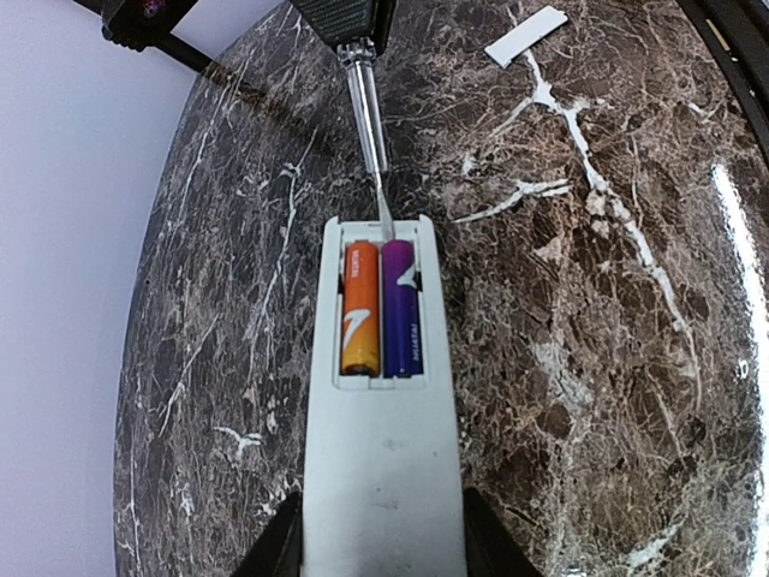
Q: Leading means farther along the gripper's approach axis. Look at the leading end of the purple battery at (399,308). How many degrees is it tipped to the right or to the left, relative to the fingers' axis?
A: 1 degree left
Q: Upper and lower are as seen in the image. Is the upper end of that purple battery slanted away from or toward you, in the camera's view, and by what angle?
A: 32 degrees away
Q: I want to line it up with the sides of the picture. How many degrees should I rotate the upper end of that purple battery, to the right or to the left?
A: Turn it 4 degrees right
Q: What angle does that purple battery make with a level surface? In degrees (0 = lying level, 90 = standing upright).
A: 11 degrees
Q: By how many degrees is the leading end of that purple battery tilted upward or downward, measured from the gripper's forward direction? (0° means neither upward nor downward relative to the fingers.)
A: 32 degrees up
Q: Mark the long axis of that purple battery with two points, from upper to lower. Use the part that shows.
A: (395,240) and (403,377)
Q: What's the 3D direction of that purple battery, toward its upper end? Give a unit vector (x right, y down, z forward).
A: x=-0.03, y=-0.83, z=0.56
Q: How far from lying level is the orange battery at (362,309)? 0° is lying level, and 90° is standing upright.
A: 12 degrees
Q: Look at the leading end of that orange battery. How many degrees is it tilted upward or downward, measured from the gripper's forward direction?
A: 32 degrees up
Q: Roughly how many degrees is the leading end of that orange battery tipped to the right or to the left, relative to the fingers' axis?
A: 1 degree right
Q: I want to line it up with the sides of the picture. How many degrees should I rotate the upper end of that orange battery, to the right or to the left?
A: Turn it 1 degree left
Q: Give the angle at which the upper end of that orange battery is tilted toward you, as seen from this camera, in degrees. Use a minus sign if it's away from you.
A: -32
